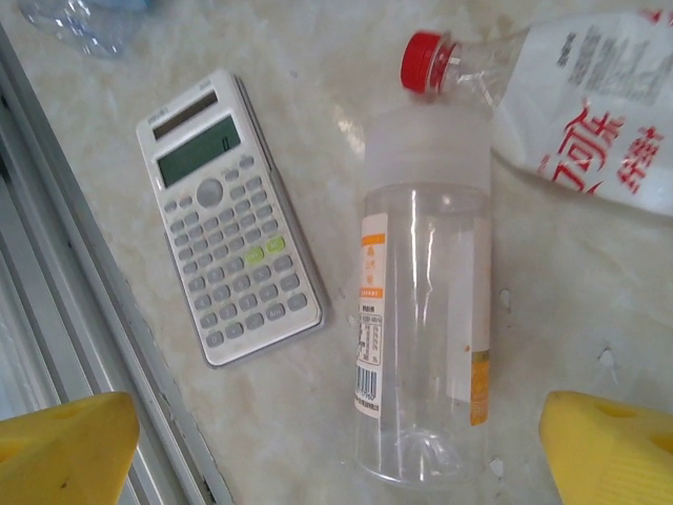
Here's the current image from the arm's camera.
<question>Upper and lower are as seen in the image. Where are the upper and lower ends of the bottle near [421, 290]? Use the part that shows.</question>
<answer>[421, 104] and [420, 488]</answer>
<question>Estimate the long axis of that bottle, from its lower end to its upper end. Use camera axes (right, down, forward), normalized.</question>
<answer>x=0.03, y=-0.99, z=0.16</answer>
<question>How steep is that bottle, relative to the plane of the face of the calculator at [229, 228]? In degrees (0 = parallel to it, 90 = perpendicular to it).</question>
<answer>3 deg</answer>
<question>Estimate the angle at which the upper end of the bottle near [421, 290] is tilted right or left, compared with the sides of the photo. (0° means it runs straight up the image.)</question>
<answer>0 deg</answer>
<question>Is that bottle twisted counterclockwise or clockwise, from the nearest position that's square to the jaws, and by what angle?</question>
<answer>Clockwise by 3 deg</answer>
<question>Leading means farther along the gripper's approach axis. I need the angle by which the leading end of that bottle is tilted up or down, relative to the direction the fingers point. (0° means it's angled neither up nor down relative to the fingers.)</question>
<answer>Up by 55 deg</answer>
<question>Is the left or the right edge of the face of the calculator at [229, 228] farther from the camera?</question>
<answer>Left</answer>
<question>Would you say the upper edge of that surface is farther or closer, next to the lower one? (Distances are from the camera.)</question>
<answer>Farther</answer>
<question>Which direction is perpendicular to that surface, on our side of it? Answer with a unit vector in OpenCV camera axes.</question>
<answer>x=-0.32, y=-0.11, z=-0.94</answer>
